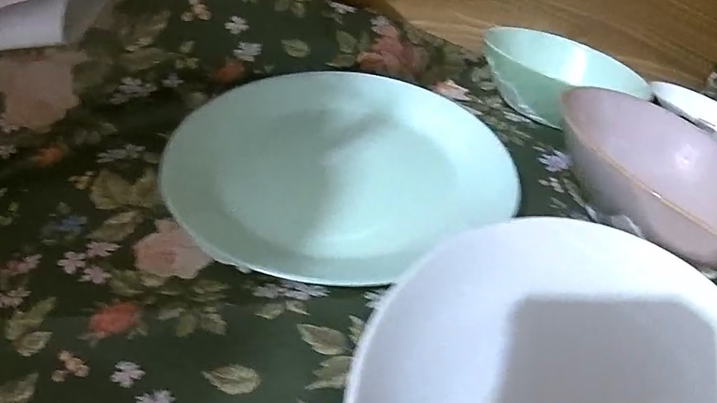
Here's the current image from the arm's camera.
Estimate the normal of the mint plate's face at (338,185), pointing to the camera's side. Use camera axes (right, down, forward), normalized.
x=0.08, y=-0.76, z=-0.64
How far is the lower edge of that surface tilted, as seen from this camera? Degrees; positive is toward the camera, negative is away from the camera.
52
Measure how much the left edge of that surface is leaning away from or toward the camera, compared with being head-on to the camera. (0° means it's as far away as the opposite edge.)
toward by 4°
